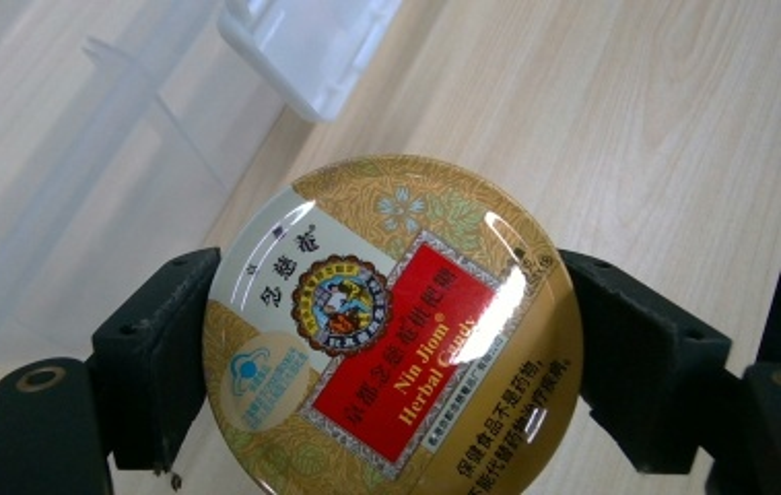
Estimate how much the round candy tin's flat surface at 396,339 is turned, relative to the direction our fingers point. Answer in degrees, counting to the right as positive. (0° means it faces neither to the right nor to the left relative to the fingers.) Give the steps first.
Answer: Normal (right, down, forward): (0.07, -0.07, -0.99)
Fingers: (-0.10, -0.30, 0.95)
Result: -2
